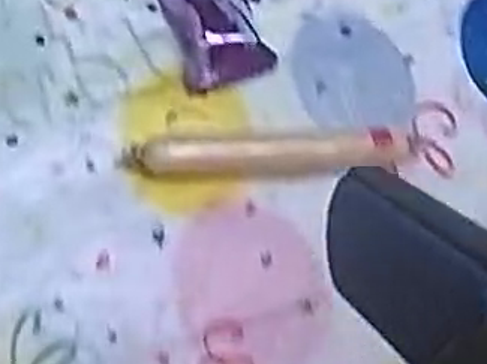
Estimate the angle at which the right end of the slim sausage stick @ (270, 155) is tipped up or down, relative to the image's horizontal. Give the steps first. Ends: right (415, 147); left (125, 160)
Result: 2 degrees up
